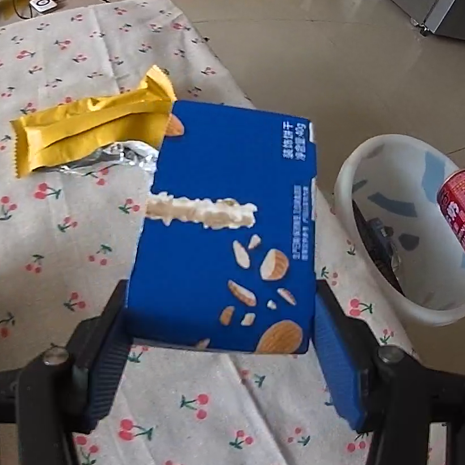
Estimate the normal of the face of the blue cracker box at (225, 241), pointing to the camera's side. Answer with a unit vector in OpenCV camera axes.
(0.11, -0.32, -0.94)
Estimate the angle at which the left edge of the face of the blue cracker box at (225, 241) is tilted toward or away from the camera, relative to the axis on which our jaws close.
4° toward
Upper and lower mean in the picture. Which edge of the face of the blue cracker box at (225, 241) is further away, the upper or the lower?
Upper
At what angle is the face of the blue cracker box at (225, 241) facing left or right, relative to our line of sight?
6° right
